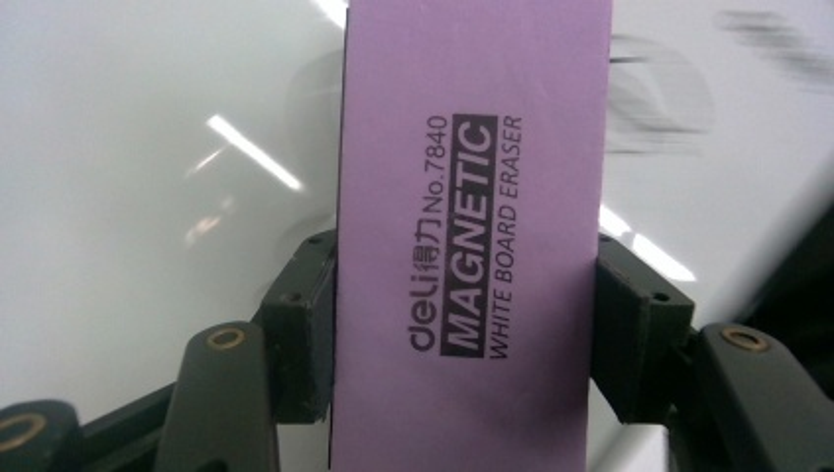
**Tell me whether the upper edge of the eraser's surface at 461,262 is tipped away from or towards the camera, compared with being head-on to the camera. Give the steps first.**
Normal (right, down, forward): x=-0.03, y=0.09, z=-1.00
Result: Towards the camera

